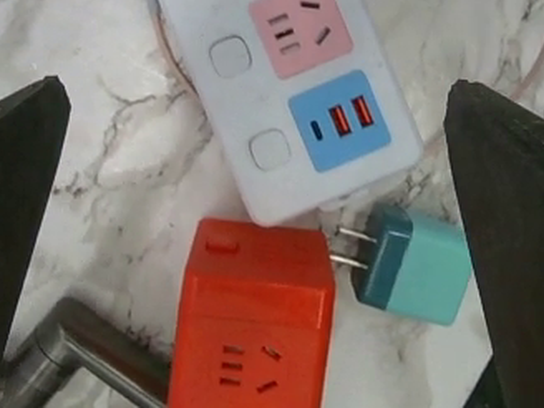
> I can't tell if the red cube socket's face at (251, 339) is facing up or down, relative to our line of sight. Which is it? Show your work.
Normal (right, down, forward): (-0.01, 0.34, -0.94)
Result: down
